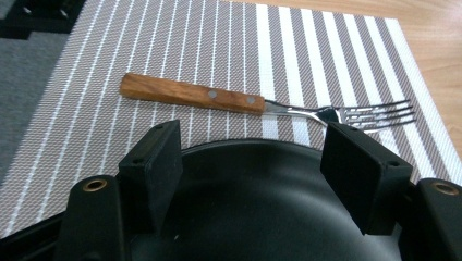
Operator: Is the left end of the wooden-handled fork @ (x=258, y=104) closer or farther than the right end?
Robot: closer
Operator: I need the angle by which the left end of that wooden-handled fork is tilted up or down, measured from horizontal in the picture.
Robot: 8 degrees up
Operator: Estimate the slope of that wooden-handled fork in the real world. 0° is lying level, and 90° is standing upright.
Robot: 5 degrees
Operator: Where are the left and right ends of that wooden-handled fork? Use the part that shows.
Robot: (x=120, y=85) and (x=413, y=127)
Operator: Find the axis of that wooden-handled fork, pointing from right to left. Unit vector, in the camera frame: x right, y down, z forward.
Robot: (-0.98, -0.12, -0.15)
